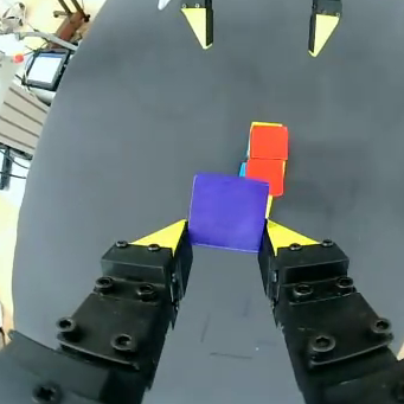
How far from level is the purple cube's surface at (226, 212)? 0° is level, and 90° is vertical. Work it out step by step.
Normal (right, down, forward): x=-0.16, y=0.18, z=-0.97
Up: x=-0.11, y=-0.02, z=-0.99
Result: 12 degrees

